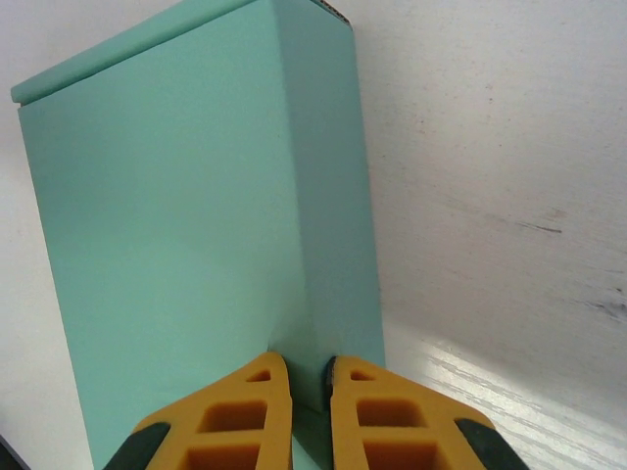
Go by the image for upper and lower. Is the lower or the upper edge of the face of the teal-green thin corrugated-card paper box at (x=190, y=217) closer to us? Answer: upper
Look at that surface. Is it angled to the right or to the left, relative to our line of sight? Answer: left
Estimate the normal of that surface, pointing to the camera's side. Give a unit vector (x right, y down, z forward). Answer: x=-0.47, y=0.18, z=-0.86
